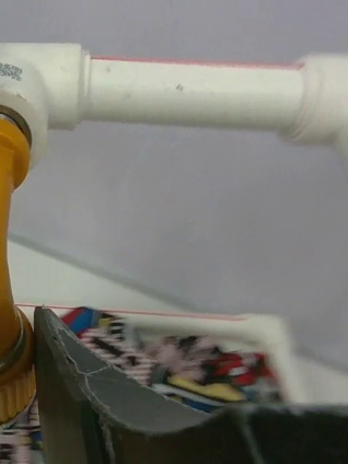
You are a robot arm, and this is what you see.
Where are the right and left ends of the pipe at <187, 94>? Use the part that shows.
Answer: <302, 100> and <86, 89>
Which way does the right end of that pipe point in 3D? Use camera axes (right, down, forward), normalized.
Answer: (0.96, 0.09, 0.28)
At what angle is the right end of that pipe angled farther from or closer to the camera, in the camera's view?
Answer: Farther from the camera by 16°.
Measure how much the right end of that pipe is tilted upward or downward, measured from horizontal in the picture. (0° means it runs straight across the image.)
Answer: Downward by 3°.
